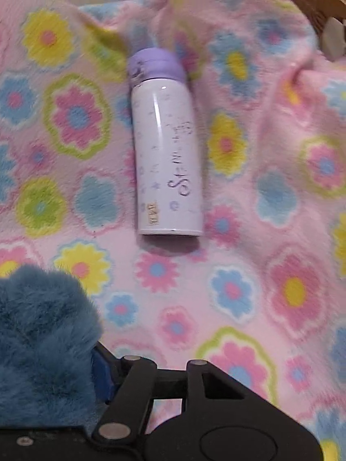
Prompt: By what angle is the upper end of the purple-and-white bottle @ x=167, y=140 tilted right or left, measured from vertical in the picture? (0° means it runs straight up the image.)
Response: 5 deg left

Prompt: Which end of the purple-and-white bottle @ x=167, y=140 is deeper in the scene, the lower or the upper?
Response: the upper end

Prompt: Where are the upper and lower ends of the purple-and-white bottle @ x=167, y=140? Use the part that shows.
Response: x=153, y=47 and x=170, y=235

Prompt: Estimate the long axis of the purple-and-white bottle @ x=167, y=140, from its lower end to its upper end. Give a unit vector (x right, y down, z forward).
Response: x=0.02, y=-1.00, z=0.09

